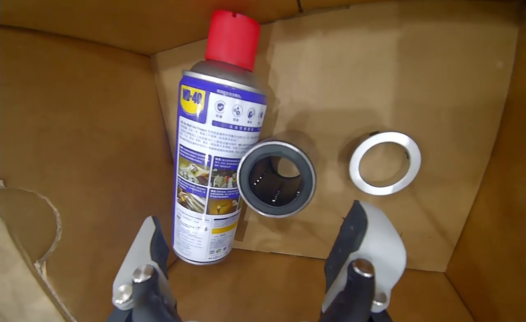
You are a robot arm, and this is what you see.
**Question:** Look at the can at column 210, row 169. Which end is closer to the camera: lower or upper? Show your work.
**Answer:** Ends: lower column 199, row 264; upper column 223, row 62
Axis, upper to lower (right, down, forward): (-0.23, 0.93, 0.28)
Result: upper

